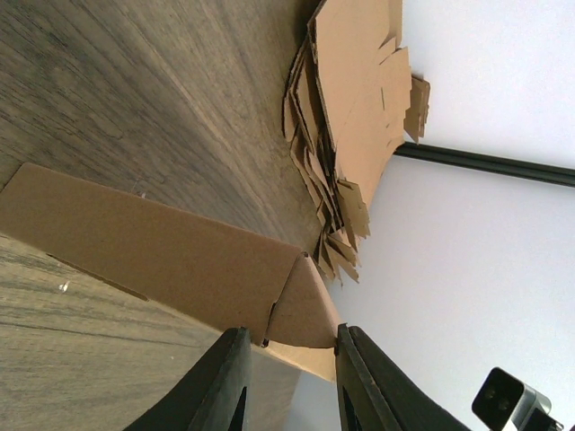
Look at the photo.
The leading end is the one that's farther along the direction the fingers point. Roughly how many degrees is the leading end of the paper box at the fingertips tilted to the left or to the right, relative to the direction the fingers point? left by 64 degrees
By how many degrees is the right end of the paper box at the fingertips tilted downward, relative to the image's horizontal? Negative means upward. 22
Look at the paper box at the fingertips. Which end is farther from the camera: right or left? left
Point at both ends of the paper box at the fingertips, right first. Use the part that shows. 349,328 and 1,191
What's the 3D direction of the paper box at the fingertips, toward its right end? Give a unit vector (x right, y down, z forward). x=0.89, y=0.26, z=-0.36
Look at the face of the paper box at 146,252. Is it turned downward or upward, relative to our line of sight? up
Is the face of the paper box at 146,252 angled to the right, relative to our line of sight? no
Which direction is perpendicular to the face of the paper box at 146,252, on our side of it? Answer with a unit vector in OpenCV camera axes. x=-0.25, y=-0.42, z=-0.87
